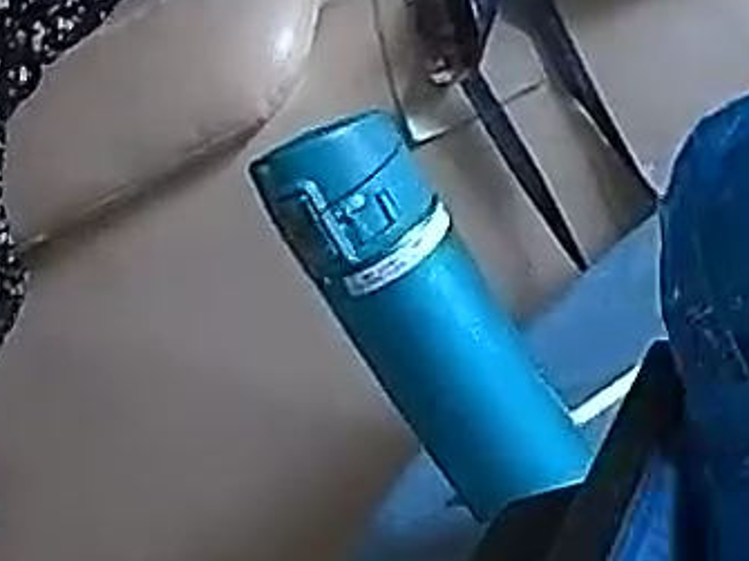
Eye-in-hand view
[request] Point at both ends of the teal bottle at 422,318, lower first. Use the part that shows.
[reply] 544,505 and 310,125
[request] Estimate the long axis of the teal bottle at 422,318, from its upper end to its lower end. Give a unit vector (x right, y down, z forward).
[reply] x=0.50, y=0.81, z=0.31
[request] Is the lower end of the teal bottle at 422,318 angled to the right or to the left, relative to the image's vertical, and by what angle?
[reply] To the right by 32 deg.
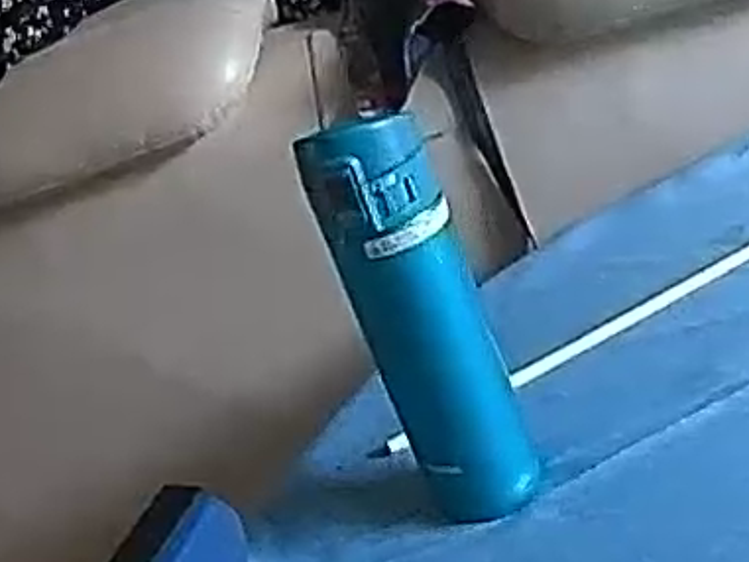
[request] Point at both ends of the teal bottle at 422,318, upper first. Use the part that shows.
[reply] 354,117 and 496,517
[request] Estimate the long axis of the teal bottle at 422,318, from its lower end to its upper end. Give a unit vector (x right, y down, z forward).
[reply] x=-0.31, y=-0.86, z=-0.41
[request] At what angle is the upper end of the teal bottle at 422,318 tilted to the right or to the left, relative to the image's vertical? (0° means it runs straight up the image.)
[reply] To the left by 20 deg.
